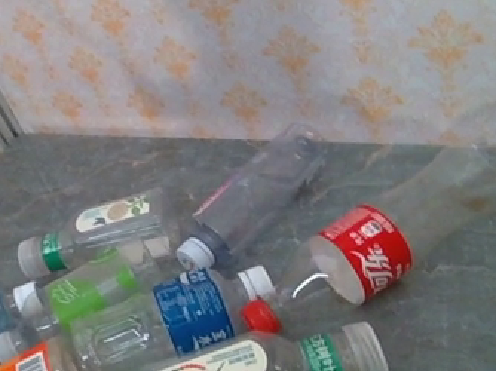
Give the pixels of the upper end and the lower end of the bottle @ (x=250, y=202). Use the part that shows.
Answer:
(x=316, y=132) and (x=185, y=268)
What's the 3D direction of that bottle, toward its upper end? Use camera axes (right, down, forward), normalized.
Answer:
x=0.58, y=-0.60, z=0.55
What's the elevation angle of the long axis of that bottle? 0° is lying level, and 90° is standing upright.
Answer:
2 degrees
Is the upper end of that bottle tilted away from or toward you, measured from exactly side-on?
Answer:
Away
